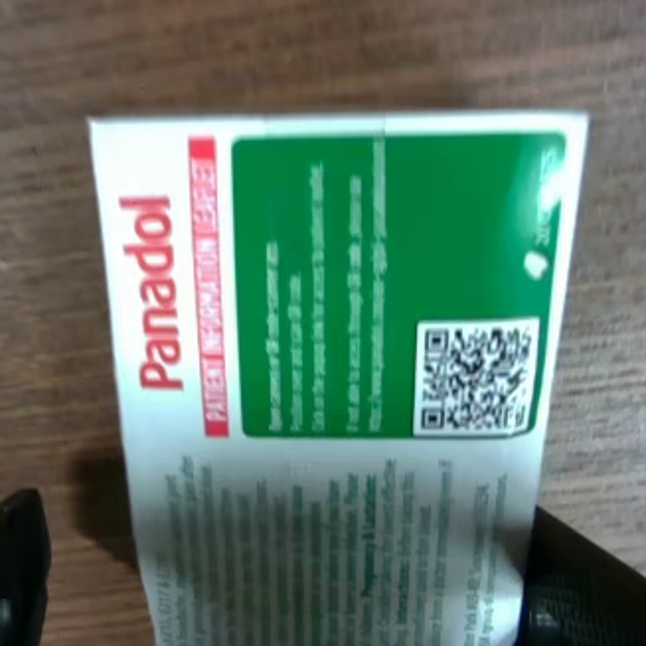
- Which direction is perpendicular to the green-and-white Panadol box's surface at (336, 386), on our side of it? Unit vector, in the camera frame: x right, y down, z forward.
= x=0.02, y=0.39, z=-0.92
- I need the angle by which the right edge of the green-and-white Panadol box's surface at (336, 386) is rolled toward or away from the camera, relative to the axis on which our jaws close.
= 2 degrees toward the camera
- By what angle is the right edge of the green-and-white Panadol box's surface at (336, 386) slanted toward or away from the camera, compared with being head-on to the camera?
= 3 degrees away from the camera
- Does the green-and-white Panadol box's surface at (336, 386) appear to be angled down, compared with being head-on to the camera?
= yes
